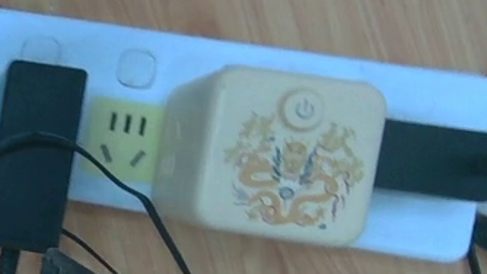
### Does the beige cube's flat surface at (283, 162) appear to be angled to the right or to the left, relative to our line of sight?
Right

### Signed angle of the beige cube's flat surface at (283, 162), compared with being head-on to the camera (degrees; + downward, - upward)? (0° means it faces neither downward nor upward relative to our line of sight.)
-1

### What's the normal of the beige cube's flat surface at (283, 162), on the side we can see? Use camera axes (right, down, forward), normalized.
(0.36, -0.05, -0.93)

